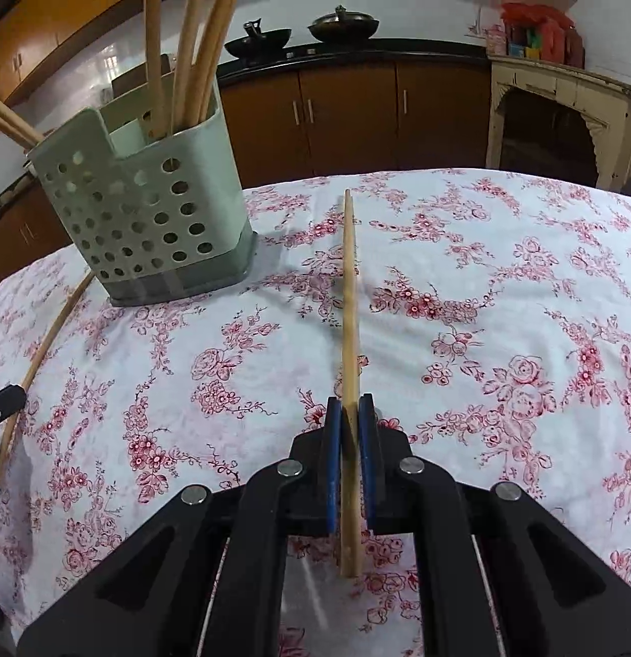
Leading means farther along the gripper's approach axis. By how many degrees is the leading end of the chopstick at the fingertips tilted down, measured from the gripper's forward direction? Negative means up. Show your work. Ends: upper <349, 189>; lower <351, 577>
Axis, lower to upper (right, down, forward): (0.06, -0.78, 0.62)
Fingers: (0.11, -0.26, 0.96)
Result: -36
